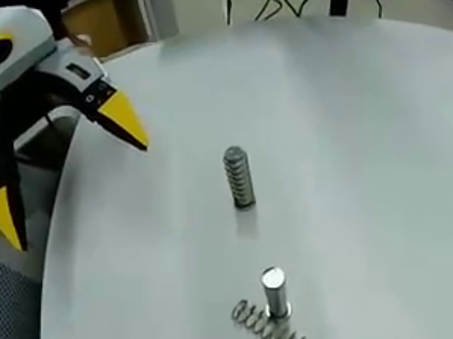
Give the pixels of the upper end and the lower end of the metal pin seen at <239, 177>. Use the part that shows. <231, 146> and <246, 207>
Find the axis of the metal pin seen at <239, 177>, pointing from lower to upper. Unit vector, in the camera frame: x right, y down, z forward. x=-0.20, y=-0.67, z=-0.71
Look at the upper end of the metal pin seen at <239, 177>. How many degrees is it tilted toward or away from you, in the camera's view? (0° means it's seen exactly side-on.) toward by 48°
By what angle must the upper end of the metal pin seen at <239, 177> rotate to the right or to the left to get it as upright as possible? turn it right by 1°
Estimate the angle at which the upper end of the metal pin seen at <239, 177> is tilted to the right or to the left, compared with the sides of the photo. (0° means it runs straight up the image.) left by 14°
